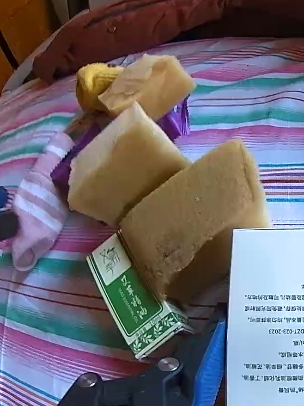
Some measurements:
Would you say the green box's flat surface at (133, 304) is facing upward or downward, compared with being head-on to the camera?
Upward
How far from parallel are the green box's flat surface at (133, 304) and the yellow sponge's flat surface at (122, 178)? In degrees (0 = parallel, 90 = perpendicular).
90°
